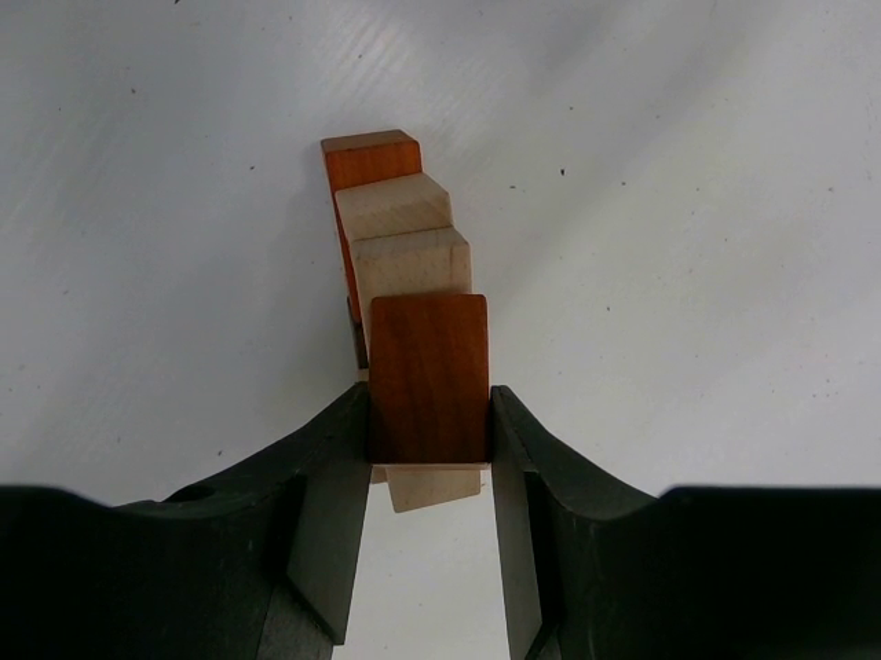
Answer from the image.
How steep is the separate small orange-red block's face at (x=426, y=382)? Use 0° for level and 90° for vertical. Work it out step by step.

Normal (right, down, forward): (-0.02, -0.20, -0.98)
Up: (0.24, 0.45, -0.86)
Result: 41 degrees

